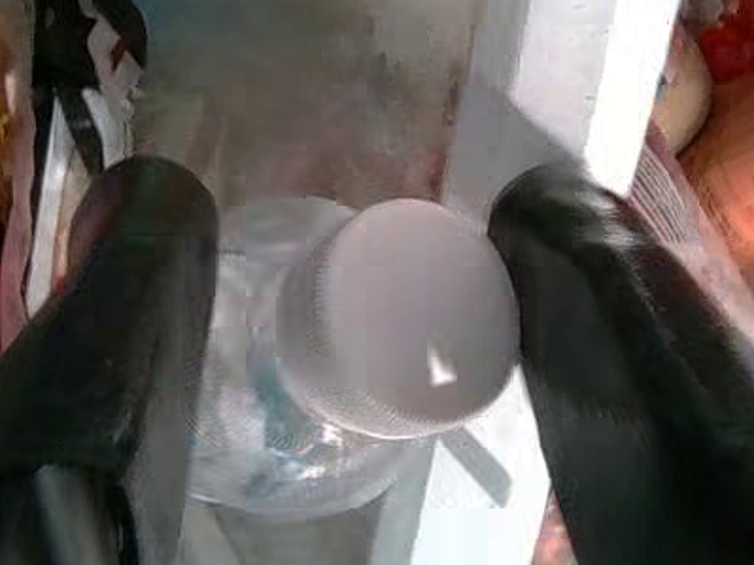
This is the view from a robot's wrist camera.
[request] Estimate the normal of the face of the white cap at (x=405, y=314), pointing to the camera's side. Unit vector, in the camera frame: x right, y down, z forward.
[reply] (0.16, -0.21, -0.97)
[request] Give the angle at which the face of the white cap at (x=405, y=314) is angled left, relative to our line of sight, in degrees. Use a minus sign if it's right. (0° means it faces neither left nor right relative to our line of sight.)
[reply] -11
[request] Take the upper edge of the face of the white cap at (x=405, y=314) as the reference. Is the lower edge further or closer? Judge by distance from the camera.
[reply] closer
